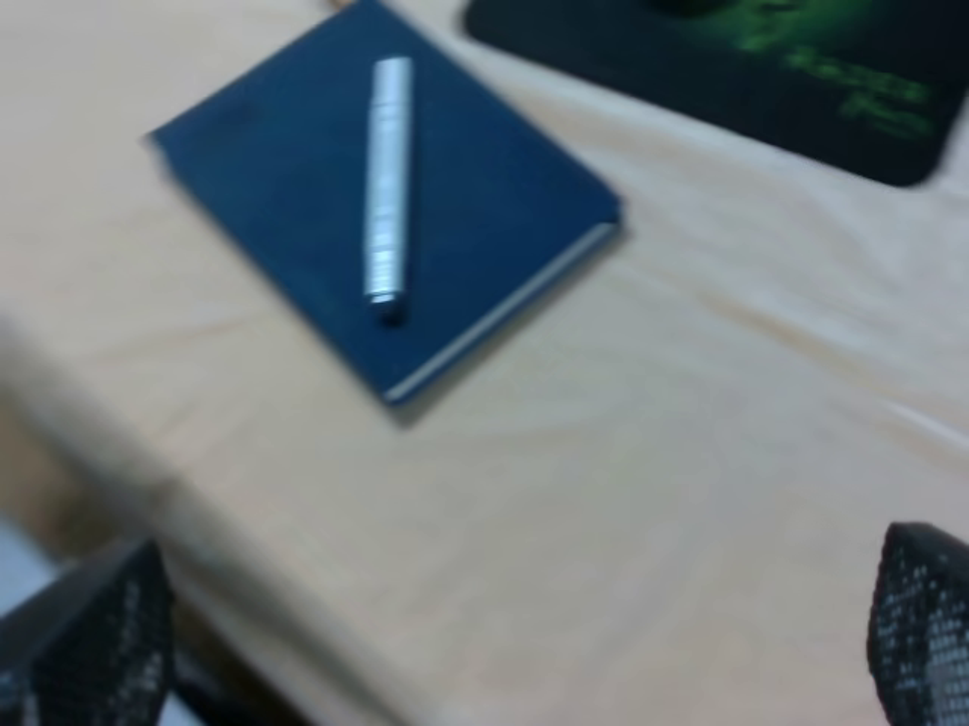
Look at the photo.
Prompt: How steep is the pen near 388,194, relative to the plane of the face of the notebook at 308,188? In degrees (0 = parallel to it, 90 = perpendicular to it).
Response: 2°

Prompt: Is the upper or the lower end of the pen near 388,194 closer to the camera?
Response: lower

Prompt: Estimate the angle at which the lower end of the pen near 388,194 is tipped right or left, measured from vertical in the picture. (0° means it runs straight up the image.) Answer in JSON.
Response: {"direction": "left", "degrees": 2}

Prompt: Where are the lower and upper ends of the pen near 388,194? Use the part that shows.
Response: 383,322 and 392,57

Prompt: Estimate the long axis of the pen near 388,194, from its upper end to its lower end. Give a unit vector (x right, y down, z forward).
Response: (0.02, 0.86, -0.50)

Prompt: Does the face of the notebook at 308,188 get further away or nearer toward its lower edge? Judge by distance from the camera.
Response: nearer

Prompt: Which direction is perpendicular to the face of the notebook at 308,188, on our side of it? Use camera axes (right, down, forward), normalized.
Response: (-0.06, -0.46, -0.88)

